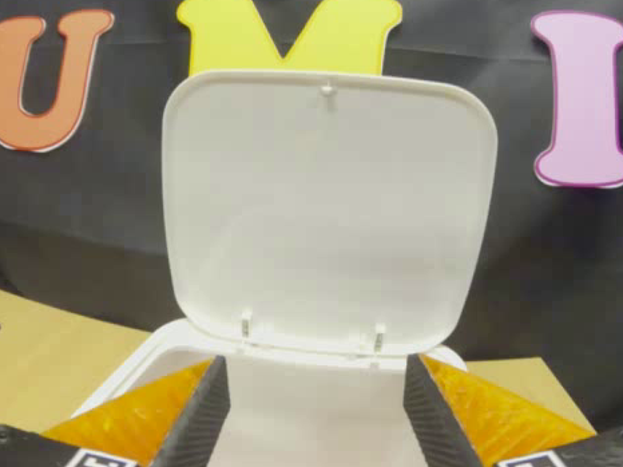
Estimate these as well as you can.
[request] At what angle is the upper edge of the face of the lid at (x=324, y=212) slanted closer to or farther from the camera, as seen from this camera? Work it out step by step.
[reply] Normal (right, down, forward): (-0.11, 0.38, -0.92)
Result: Closer by 19 degrees.
